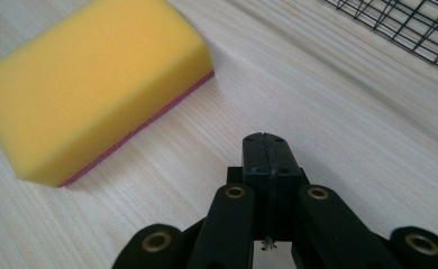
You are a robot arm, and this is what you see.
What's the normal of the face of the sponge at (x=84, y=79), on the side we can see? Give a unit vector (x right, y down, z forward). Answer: x=-0.16, y=-0.29, z=-0.94
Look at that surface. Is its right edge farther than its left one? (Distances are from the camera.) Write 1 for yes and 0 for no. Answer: 0
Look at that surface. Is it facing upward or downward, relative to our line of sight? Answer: Up.
